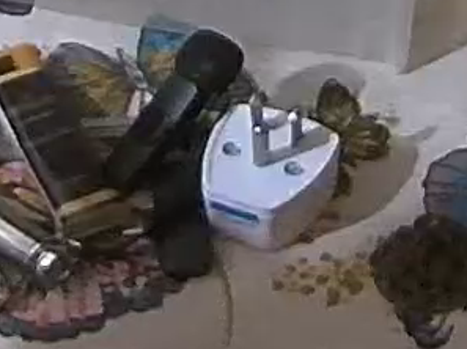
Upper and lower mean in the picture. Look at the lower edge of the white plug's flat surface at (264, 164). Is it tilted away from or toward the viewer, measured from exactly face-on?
Toward.
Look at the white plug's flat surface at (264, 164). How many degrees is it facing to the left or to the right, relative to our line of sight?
3 degrees left.
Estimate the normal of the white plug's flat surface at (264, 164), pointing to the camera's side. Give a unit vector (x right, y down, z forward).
(-0.07, -0.51, -0.86)
